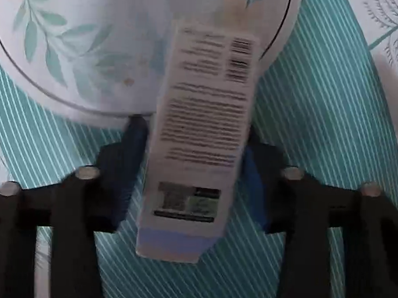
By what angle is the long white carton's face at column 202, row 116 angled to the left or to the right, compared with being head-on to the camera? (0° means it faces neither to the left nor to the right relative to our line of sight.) right by 7°
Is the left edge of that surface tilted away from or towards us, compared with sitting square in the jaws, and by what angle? towards by 4°
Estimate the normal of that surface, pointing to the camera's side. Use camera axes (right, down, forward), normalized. [0.10, 0.17, -0.98]
